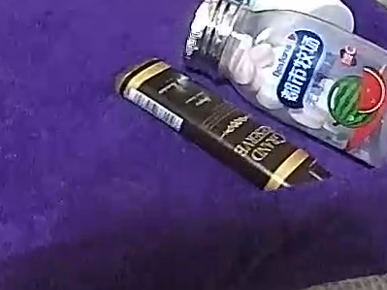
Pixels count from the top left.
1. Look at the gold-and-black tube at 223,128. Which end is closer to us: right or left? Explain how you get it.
Ends: right 318,193; left 123,68
Axis, left to right (right, down, forward): x=0.81, y=0.53, z=-0.27
Result: right
